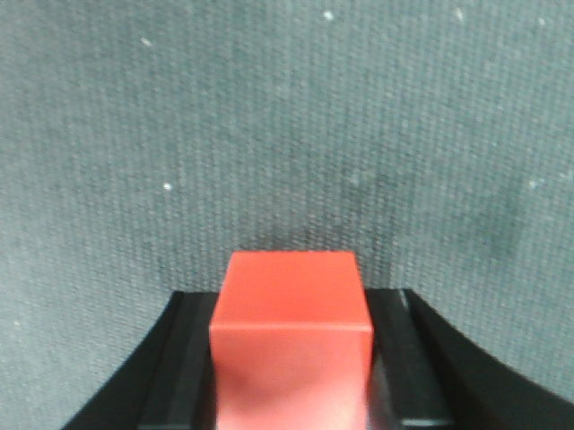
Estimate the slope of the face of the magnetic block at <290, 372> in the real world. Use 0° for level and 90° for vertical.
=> 1°
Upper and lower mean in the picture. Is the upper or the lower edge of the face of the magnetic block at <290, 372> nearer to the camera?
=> upper
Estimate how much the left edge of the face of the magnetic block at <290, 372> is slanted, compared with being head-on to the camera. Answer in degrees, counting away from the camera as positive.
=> 1
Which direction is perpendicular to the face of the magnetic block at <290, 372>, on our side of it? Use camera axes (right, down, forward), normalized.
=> x=-0.02, y=0.37, z=-0.93
